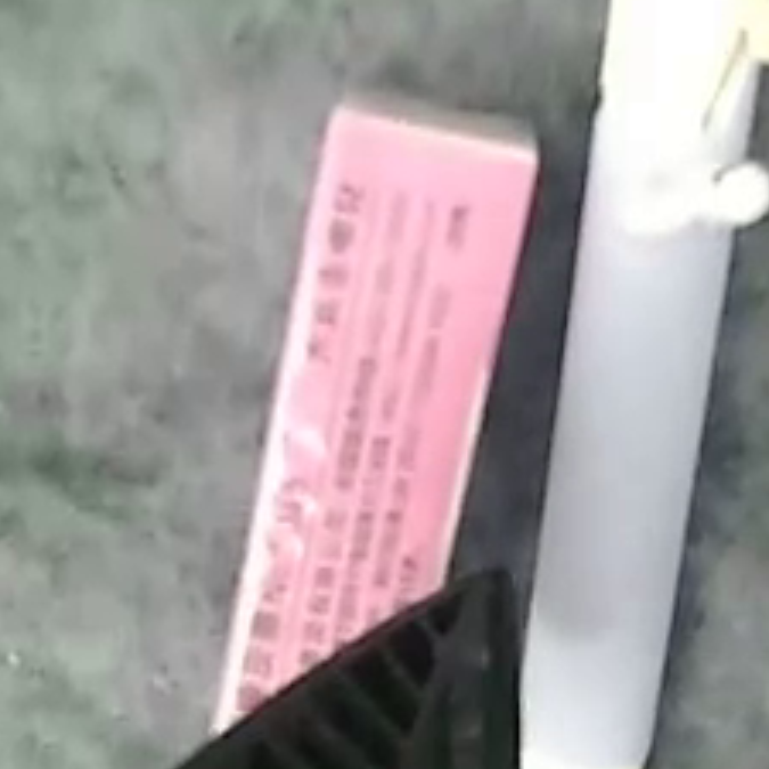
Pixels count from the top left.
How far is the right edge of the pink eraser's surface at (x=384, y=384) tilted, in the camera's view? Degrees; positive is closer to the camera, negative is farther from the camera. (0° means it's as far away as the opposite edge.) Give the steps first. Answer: Normal (right, down, forward): (-0.07, 0.31, -0.95)
Result: 4
